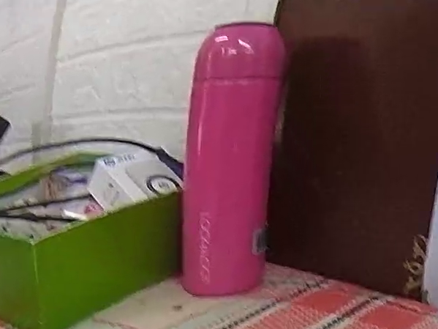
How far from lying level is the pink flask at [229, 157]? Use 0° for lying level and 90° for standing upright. 86 degrees.
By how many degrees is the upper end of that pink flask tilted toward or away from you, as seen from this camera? Toward by 6 degrees.
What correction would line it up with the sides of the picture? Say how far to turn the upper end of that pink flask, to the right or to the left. Turn it left by 5 degrees.
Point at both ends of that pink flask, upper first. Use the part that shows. [249, 22] and [224, 294]
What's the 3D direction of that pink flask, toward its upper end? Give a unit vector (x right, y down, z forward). (0.01, -0.99, -0.11)
